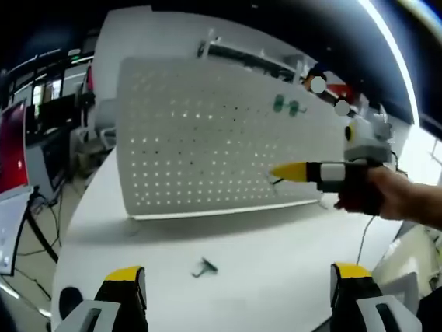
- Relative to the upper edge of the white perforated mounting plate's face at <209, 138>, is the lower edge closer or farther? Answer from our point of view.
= Farther.
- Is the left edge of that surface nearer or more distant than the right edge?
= Nearer.
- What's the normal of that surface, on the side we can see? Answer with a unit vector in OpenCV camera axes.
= (0.30, 0.44, -0.85)
